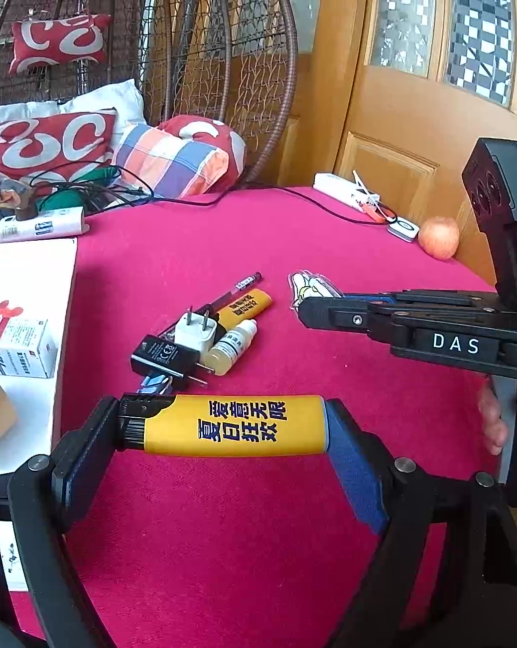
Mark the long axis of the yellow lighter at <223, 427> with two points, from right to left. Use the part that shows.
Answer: <328, 424> and <118, 421>
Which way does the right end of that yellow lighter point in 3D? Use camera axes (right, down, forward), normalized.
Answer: [0.99, 0.02, 0.11]
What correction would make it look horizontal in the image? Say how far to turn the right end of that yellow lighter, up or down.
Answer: Turn it up by 1 deg
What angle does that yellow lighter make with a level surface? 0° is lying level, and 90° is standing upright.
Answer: 7 deg
